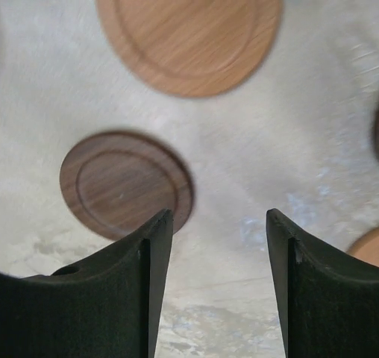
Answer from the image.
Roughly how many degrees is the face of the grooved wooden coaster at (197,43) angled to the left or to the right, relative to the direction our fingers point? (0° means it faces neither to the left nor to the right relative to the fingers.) 2° left.
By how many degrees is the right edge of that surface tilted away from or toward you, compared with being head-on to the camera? 6° toward.
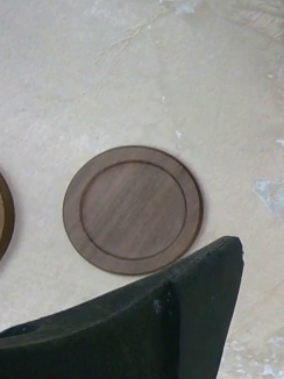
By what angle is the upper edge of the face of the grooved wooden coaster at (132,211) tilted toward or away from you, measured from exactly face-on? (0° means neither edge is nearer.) 1° away.
